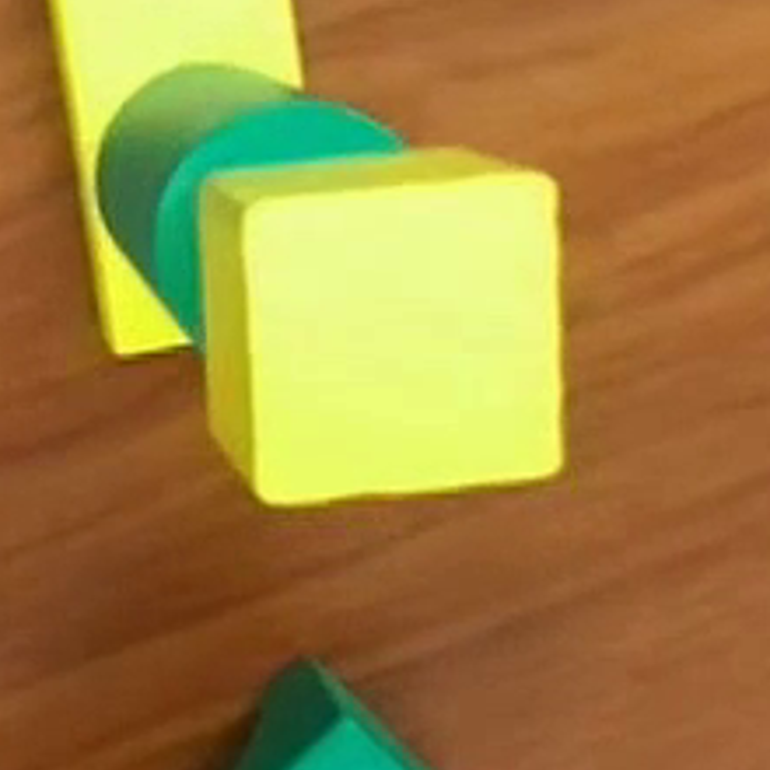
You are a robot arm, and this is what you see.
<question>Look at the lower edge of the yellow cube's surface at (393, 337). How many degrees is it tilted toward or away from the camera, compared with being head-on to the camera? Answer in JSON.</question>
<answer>{"direction": "away", "degrees": 16}</answer>
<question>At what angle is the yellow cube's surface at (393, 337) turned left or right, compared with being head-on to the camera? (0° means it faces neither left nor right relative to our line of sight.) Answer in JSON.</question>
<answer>{"direction": "right", "degrees": 8}</answer>
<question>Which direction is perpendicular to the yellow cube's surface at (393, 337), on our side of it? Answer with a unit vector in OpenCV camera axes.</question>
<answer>[0.12, 0.30, -0.95]</answer>
